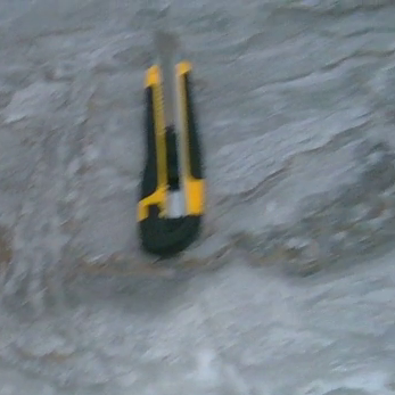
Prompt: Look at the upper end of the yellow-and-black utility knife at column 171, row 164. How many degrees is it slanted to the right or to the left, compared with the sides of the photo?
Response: Right by 1°

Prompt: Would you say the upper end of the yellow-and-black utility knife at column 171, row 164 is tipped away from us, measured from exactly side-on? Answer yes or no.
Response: Yes

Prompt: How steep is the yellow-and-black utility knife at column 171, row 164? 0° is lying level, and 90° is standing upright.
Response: 3°

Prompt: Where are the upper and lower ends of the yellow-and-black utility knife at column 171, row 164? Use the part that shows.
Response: column 172, row 62 and column 169, row 256

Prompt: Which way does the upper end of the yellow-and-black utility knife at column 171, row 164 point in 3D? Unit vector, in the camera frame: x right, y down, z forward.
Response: x=-0.03, y=-0.85, z=0.52

